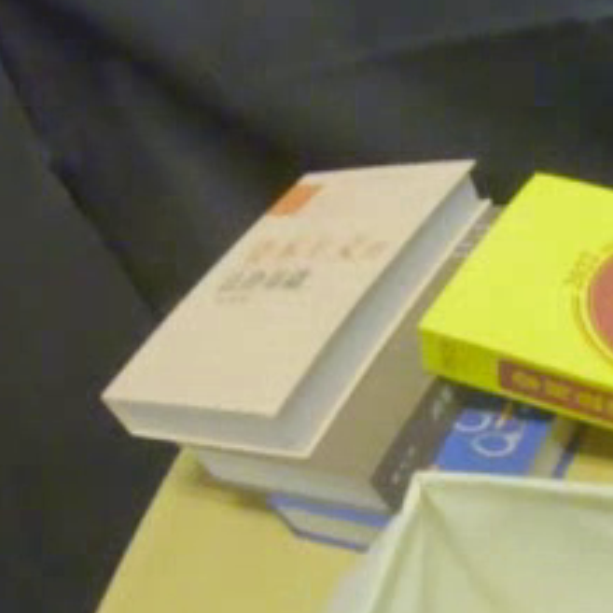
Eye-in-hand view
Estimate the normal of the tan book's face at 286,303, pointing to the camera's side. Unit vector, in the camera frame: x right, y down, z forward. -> x=-0.46, y=-0.73, z=-0.51
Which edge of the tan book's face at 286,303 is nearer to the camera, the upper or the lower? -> lower
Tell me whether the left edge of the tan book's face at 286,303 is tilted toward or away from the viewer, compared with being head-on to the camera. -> away
